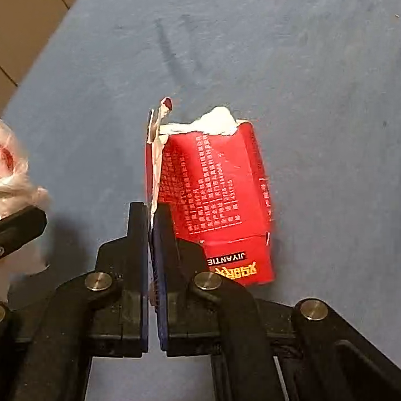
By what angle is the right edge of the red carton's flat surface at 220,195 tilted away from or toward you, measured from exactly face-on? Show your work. Normal (right, down, forward): [-0.06, 0.02, -1.00]
Result: 0 degrees
